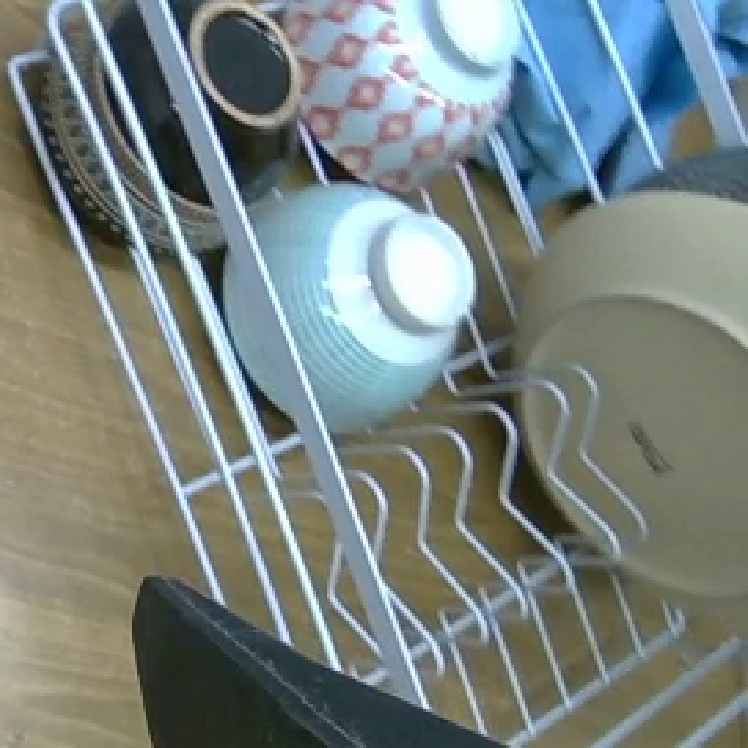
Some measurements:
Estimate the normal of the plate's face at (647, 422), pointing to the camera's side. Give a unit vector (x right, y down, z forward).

[-0.76, 0.34, -0.56]

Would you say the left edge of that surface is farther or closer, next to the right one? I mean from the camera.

Farther

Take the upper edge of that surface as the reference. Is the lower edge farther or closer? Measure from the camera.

Farther

